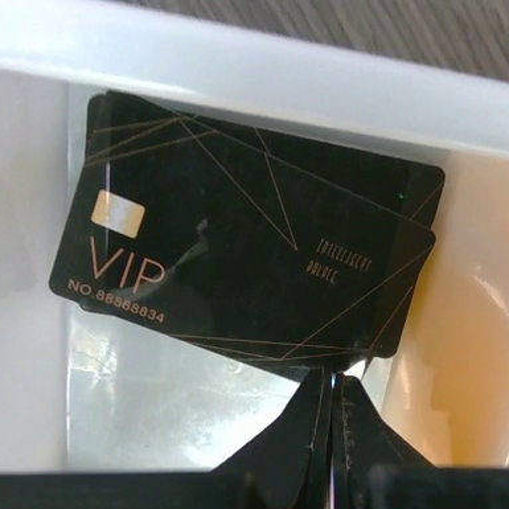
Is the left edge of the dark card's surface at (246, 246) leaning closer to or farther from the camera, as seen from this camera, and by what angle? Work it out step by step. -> Normal (right, down, forward): [-0.10, 0.21, -0.97]
Result: 7° farther from the camera
